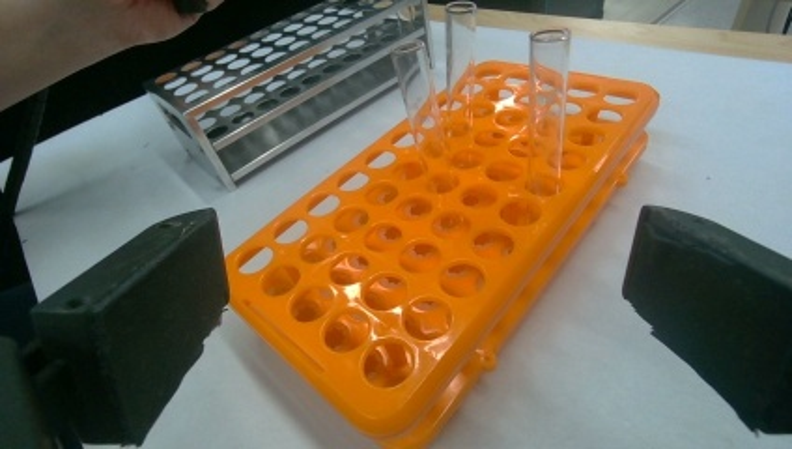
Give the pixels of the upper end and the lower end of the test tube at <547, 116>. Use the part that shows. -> <550, 29> and <545, 195>
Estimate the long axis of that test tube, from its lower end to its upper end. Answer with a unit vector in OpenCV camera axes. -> x=-0.19, y=-0.78, z=-0.59
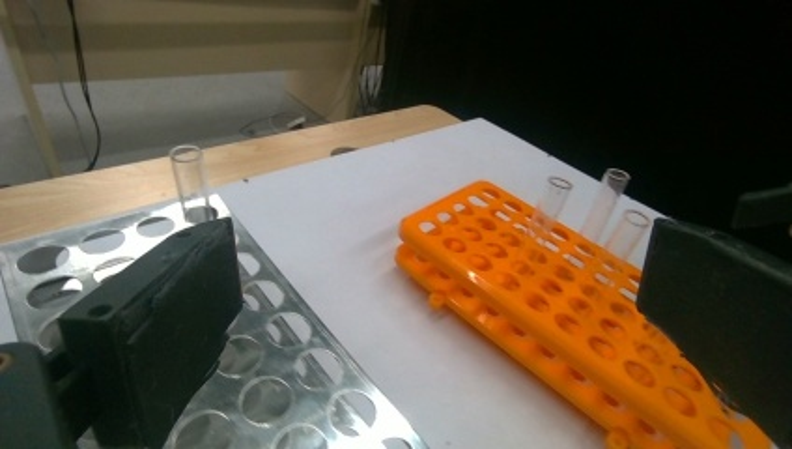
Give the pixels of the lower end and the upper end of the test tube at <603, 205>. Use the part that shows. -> <587, 240> and <620, 169>
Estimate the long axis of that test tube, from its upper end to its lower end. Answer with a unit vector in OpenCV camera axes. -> x=-0.05, y=0.78, z=0.63
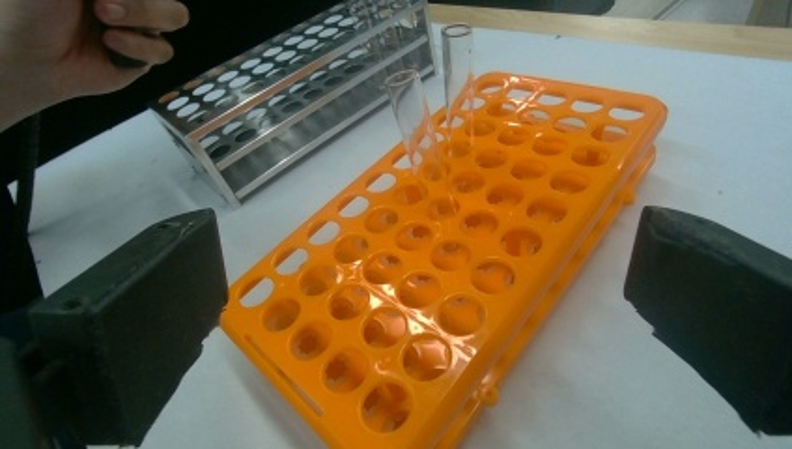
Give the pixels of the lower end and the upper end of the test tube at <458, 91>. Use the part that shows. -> <458, 154> and <458, 23>
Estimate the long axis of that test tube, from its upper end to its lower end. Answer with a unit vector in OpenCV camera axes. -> x=0.13, y=0.54, z=0.83
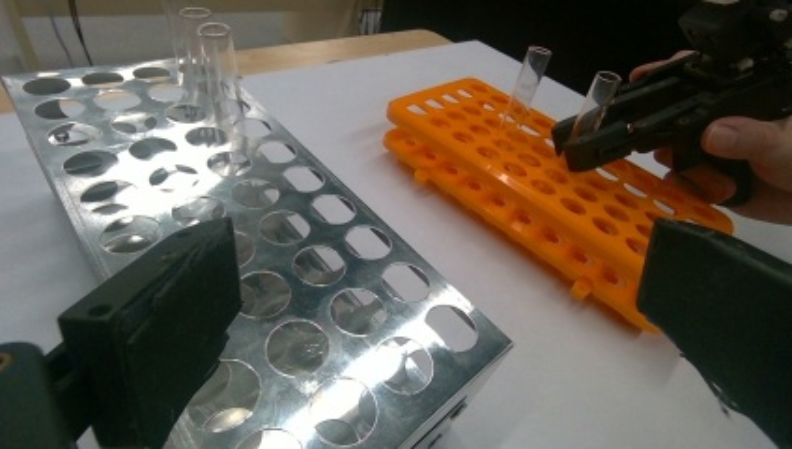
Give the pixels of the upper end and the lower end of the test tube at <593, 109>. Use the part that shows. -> <613, 73> and <574, 142>
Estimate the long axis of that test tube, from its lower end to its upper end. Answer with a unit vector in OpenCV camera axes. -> x=0.13, y=-0.65, z=-0.75
